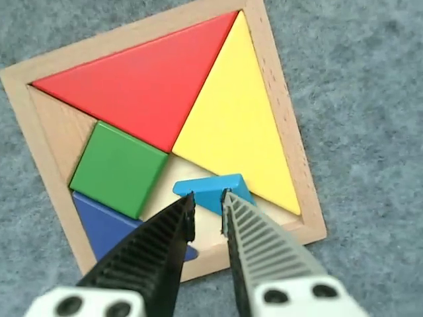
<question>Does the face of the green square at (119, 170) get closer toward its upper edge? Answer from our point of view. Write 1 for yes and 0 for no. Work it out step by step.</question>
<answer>Normal (right, down, forward): x=-0.03, y=0.15, z=-0.99
Result: 1</answer>
